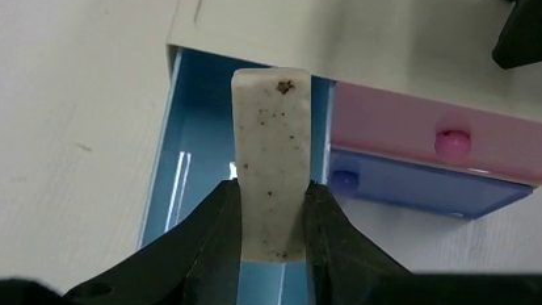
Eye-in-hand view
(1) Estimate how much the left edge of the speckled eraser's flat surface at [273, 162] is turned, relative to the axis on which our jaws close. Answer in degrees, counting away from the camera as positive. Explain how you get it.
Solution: Normal (right, down, forward): x=0.00, y=0.33, z=-0.94
Line between the fingertips: x=1.00, y=-0.01, z=-0.04
Result: -2
